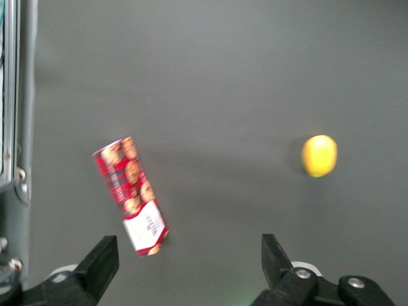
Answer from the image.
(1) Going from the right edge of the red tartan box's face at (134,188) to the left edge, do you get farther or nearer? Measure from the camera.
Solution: Nearer.
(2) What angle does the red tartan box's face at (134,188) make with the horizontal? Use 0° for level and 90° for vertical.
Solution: 75°.
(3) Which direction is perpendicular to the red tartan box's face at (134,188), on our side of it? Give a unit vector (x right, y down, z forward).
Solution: [0.89, -0.23, -0.40]
